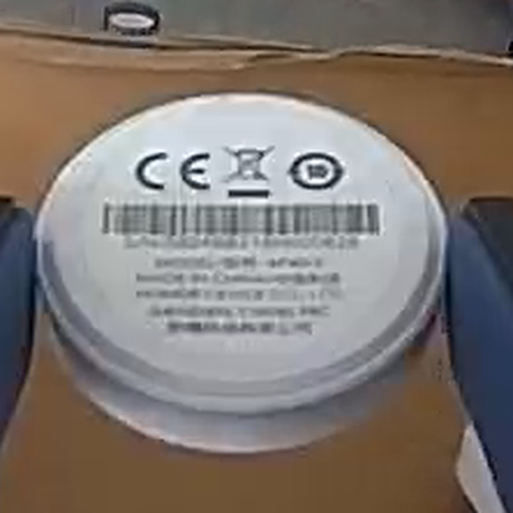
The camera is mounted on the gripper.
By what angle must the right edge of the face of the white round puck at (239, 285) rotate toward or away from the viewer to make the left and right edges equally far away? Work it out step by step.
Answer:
Normal (right, down, forward): x=0.01, y=-0.63, z=-0.78
Result: 0°
